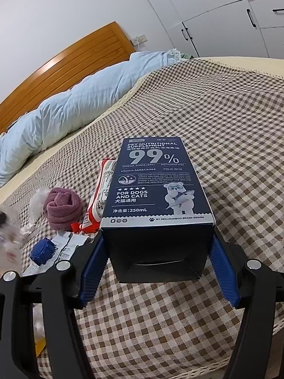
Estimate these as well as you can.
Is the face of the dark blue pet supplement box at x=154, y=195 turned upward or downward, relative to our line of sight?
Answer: Up.
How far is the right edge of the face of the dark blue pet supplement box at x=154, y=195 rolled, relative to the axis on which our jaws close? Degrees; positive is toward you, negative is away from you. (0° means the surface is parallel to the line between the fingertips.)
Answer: 1
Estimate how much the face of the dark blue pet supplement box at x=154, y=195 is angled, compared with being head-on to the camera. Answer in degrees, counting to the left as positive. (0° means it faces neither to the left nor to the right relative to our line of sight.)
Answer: 3
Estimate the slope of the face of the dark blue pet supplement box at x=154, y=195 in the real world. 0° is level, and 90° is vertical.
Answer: 26 deg.
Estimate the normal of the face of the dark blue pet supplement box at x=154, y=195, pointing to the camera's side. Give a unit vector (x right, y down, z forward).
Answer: [-0.07, -0.79, -0.60]
